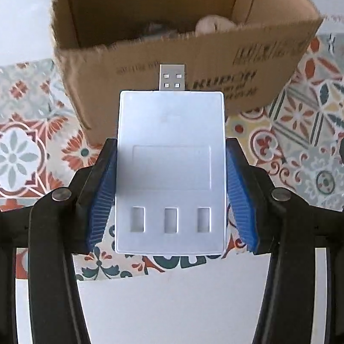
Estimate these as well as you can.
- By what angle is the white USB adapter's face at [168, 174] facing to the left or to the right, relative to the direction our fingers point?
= 2° right
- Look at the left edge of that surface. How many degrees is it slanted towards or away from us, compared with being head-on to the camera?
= 2° towards
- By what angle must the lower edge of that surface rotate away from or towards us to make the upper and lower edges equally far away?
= turn it 2° away from us
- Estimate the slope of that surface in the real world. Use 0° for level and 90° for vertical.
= 14°
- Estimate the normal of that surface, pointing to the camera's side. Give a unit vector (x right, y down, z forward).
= [0.04, -0.05, -1.00]
